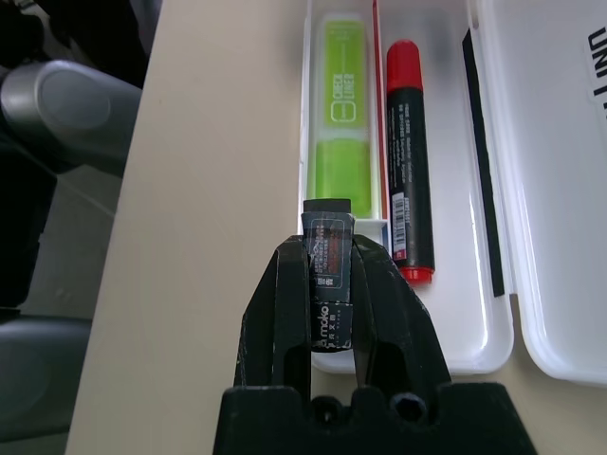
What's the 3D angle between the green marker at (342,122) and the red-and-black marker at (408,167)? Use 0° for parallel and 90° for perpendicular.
0 deg

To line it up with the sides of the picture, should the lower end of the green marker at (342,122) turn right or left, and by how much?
0 deg

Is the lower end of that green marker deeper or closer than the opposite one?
closer

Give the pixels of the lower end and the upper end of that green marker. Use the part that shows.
(341,217) and (342,13)

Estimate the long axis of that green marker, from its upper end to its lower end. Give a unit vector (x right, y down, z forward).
x=-0.04, y=0.96, z=-0.28

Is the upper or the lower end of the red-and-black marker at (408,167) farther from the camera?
upper

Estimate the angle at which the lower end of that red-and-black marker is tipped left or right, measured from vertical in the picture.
right by 3 deg

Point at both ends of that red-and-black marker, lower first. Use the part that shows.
(413,284) and (402,40)

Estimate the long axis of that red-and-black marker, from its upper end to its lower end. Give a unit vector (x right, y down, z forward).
x=-0.04, y=0.96, z=-0.28

